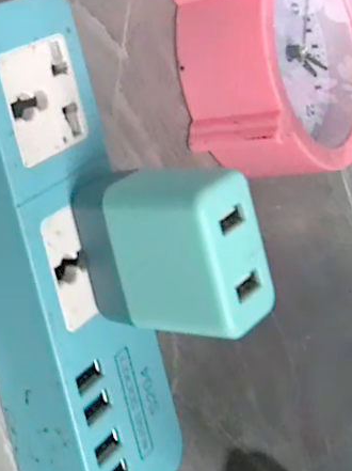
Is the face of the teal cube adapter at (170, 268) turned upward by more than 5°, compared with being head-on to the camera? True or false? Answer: False.
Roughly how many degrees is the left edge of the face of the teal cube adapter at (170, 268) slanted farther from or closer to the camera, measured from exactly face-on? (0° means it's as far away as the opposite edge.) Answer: 24° farther.
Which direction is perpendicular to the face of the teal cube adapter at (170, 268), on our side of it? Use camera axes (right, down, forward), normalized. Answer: [-0.36, 0.37, -0.86]
